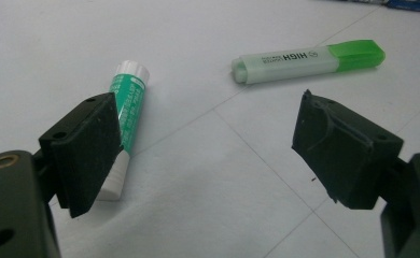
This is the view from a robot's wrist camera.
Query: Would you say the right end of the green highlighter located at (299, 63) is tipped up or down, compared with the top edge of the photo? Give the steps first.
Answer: Ends: right (385, 50); left (232, 72)
Result: Up.
